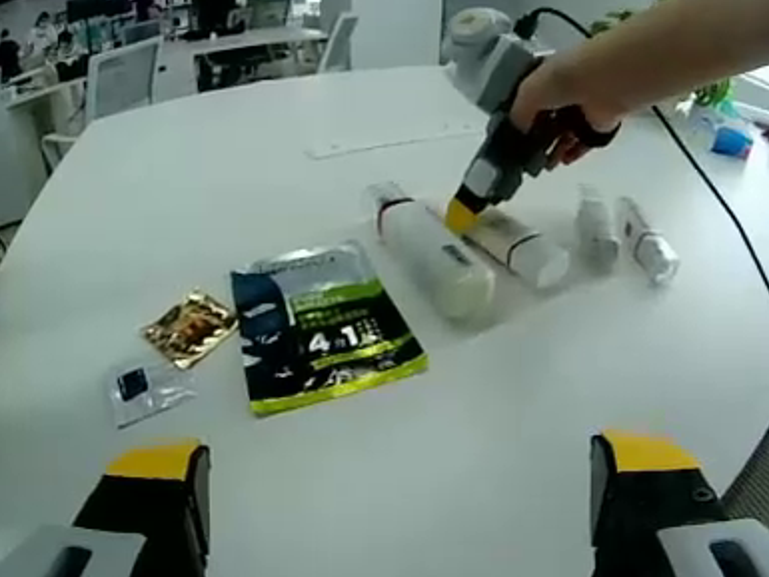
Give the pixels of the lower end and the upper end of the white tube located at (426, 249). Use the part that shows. (480, 314) and (372, 185)
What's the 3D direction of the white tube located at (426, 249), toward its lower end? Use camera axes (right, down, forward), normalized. (0.40, 0.62, -0.67)
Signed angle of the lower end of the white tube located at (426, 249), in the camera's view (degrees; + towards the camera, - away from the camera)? 45
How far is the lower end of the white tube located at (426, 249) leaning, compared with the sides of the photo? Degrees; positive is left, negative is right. -40
